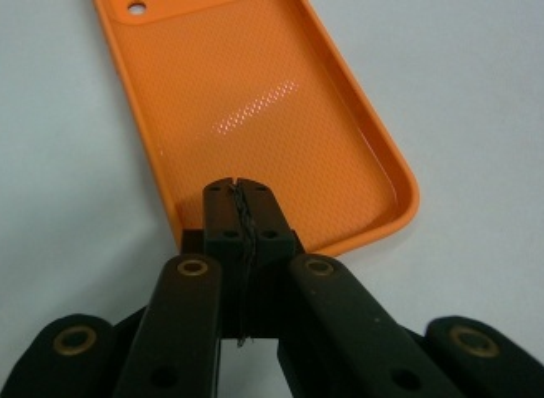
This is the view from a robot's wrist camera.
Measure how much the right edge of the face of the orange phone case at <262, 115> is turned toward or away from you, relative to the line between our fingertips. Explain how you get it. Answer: Normal (right, down, forward): x=0.16, y=-0.36, z=-0.92
Line between the fingertips: x=0.98, y=0.00, z=0.19
Result: 1 degree toward.
